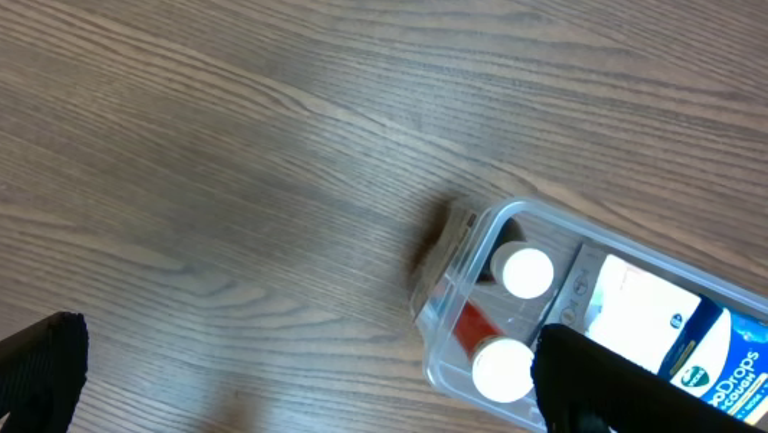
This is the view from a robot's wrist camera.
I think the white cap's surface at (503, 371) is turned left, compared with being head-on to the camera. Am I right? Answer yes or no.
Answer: No
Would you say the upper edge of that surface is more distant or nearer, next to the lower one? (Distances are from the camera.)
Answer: Nearer
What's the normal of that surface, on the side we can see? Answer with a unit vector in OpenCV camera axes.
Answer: x=0.09, y=0.18, z=-0.98
